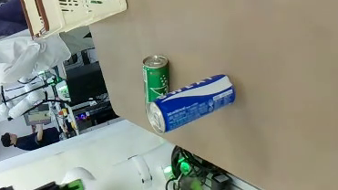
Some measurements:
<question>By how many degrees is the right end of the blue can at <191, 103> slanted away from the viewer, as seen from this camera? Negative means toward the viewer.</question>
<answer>27</answer>
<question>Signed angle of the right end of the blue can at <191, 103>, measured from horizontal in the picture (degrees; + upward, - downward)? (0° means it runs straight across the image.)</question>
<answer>24</answer>
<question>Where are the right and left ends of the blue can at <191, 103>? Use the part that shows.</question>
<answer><232, 84> and <150, 121></answer>
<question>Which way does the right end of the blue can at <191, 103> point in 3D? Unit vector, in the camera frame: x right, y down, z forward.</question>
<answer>(0.84, -0.36, 0.40)</answer>
